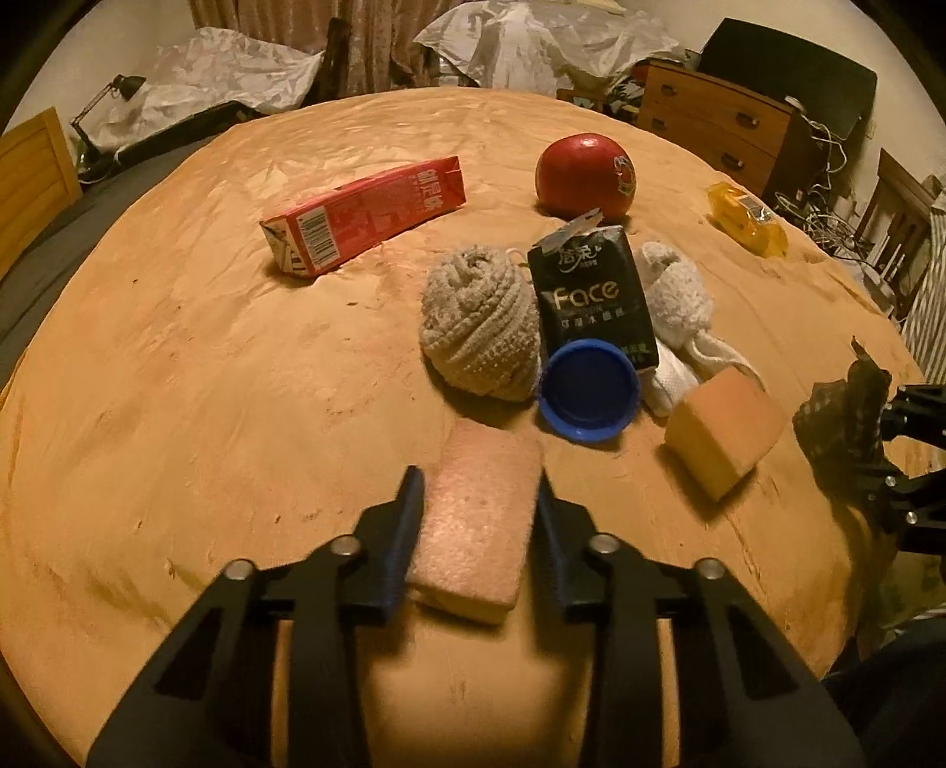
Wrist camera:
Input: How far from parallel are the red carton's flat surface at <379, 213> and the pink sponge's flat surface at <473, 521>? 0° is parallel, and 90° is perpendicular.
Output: 70°.
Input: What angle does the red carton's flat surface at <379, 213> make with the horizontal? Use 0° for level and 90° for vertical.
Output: 70°.
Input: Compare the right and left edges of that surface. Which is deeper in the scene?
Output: Right.
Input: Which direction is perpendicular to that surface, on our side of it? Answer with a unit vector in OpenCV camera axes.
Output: (0.72, 0.30, -0.63)
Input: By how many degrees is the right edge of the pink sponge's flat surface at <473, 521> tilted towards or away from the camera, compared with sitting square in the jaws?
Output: 4° away.
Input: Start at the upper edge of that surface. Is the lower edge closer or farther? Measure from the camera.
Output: Closer.
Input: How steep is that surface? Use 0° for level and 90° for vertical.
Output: 2°.
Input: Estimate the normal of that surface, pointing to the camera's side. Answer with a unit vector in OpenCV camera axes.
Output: (0.08, -0.64, -0.76)
